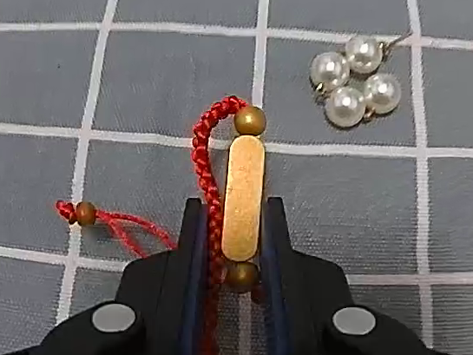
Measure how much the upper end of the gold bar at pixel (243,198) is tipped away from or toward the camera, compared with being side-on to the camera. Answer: Away from the camera by 12 deg
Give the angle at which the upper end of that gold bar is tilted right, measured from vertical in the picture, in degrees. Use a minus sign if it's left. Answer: 3
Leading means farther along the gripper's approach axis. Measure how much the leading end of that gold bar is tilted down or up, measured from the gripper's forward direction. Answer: Up by 52 deg
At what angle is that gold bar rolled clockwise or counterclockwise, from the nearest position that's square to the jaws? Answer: Clockwise by 4 deg
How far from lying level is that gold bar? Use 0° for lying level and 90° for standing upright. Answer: 5 deg
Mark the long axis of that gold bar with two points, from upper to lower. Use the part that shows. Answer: (247,135) and (239,261)
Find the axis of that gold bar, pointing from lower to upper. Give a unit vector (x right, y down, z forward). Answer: [0.06, -0.97, 0.24]
